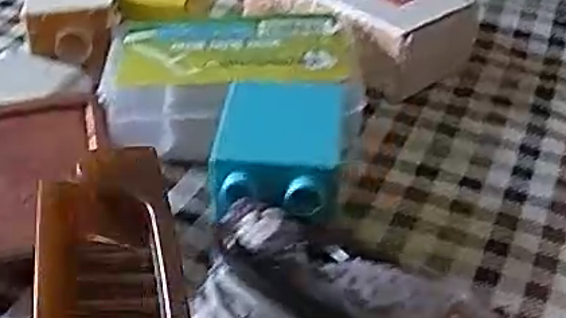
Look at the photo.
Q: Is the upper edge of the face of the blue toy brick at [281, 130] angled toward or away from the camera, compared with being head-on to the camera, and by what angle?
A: away from the camera by 55°
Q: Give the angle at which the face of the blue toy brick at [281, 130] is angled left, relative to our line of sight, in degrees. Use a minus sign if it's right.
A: 1
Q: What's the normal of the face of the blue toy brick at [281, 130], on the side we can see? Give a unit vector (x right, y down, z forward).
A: x=-0.01, y=-0.80, z=-0.60
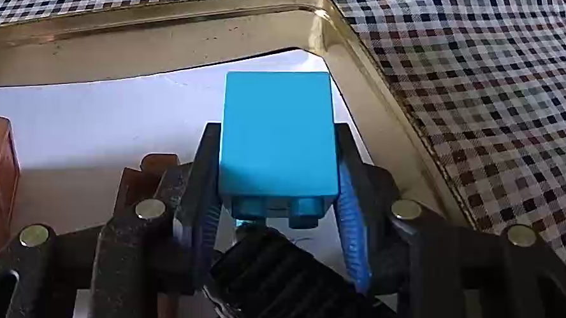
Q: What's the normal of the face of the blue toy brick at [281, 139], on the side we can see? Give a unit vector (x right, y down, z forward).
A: x=-0.01, y=-0.37, z=-0.93
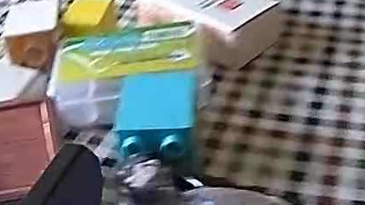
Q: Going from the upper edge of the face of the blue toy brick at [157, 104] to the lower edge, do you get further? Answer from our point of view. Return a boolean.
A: false
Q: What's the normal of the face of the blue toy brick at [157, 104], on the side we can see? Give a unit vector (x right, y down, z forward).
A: x=-0.12, y=-0.77, z=-0.63
